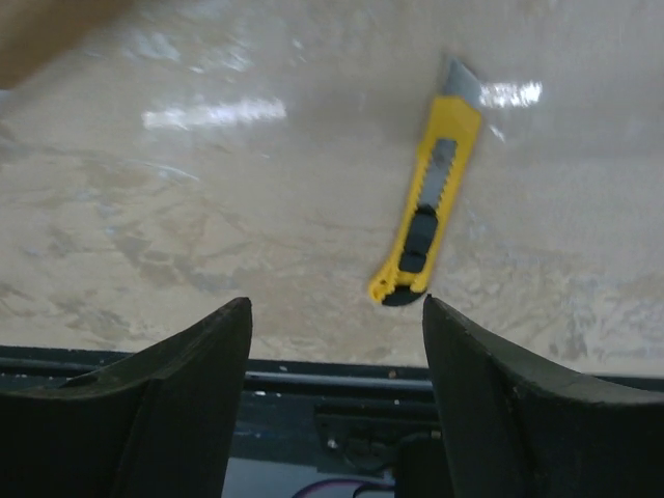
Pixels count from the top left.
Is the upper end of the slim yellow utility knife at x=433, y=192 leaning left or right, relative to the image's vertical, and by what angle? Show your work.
Ends: upper x=471, y=61; lower x=398, y=309
Result: 16 deg right
